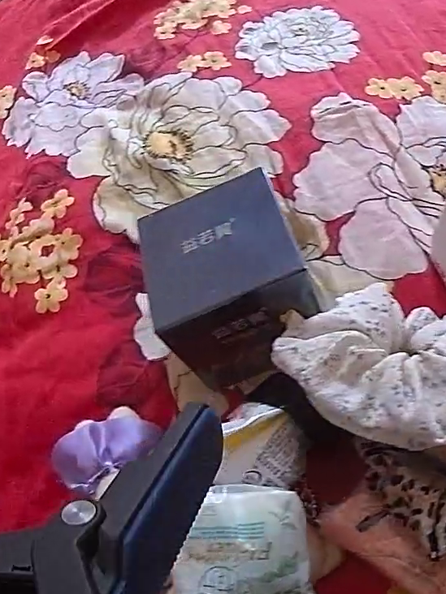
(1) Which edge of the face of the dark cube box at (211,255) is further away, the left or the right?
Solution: Left
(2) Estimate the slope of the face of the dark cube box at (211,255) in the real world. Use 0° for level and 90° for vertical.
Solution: 8 degrees
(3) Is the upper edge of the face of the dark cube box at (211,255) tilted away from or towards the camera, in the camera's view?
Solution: Away
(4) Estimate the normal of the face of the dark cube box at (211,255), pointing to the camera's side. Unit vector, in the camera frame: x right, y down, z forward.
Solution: x=-0.33, y=-0.50, z=-0.80
